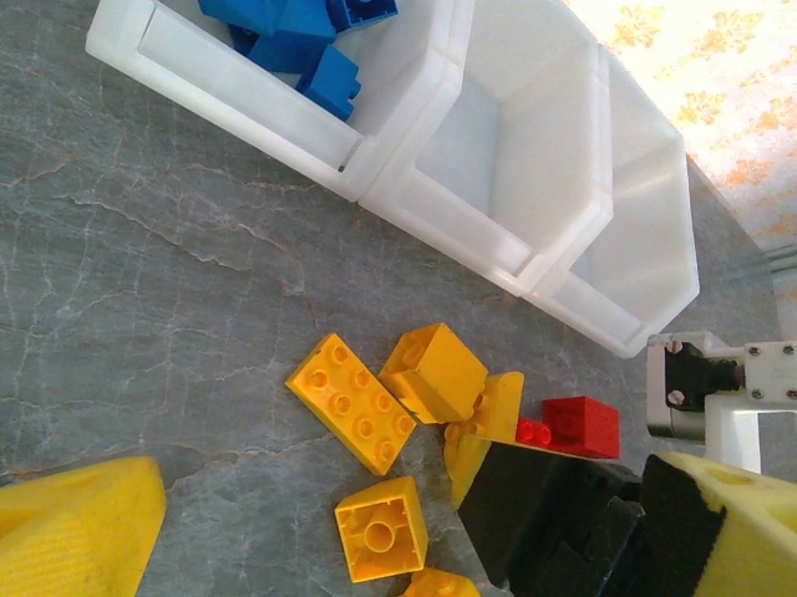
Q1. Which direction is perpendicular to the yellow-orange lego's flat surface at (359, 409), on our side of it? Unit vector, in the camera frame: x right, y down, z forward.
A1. (0.59, -0.23, -0.77)

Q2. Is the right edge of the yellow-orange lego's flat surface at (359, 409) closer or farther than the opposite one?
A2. farther

